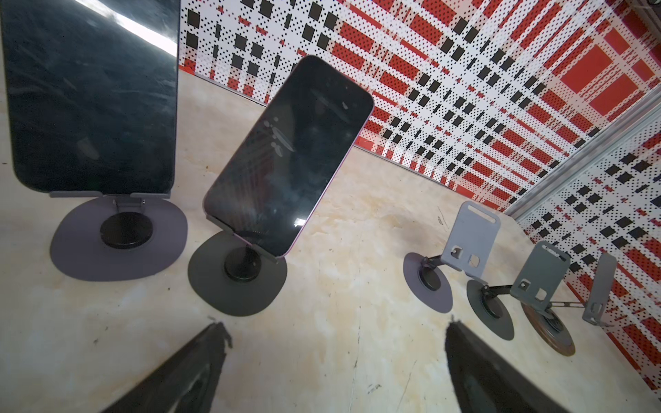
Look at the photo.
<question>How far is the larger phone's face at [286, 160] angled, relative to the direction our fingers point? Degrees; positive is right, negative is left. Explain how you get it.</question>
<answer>Normal (right, down, forward): (0.13, -0.10, -0.99)
Fingers: (0.01, -0.46, 0.89)
Result: 9</answer>
